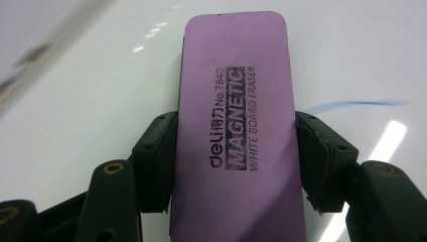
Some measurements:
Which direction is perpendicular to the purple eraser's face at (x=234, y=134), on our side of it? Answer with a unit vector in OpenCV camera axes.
[-0.08, -0.29, -0.95]
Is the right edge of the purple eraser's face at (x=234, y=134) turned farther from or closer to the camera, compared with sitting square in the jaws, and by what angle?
5° closer
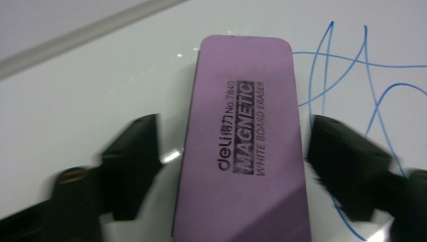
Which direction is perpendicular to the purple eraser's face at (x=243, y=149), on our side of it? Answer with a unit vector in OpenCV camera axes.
[0.00, -0.40, -0.91]
